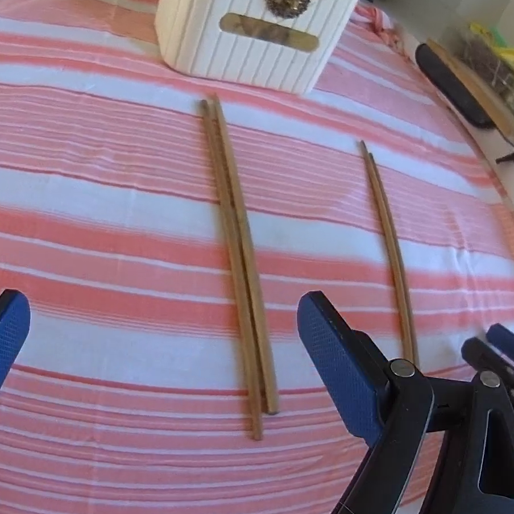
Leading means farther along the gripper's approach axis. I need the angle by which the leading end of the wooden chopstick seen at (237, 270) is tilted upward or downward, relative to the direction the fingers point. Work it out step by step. Ends: upper (205, 100); lower (258, 440)
Axis, lower to upper (right, down, forward): [-0.18, -0.87, 0.45]
Fingers: [-0.26, -0.42, 0.87]
Result: up by 36°
